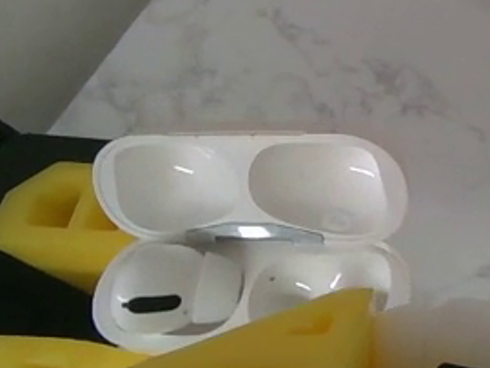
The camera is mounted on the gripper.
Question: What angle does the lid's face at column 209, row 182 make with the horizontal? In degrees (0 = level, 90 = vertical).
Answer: 50°

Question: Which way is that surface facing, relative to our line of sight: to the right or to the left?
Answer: left

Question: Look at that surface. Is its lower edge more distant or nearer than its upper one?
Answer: more distant

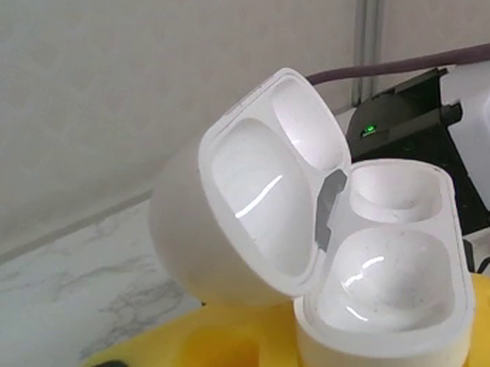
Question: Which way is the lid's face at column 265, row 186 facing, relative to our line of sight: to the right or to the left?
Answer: right

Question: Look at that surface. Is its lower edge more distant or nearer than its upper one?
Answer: nearer

